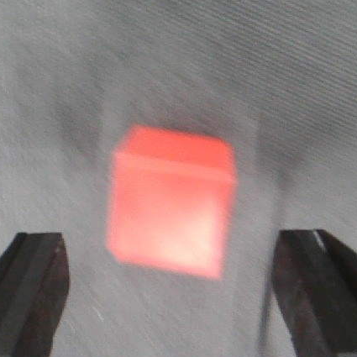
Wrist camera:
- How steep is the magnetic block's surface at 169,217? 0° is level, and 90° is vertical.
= 3 degrees.
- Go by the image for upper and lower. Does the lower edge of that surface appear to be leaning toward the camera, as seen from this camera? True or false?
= False.
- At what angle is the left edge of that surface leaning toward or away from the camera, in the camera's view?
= 8 degrees away from the camera.
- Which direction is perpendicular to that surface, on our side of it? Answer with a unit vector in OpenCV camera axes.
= [-0.10, 0.30, -0.95]
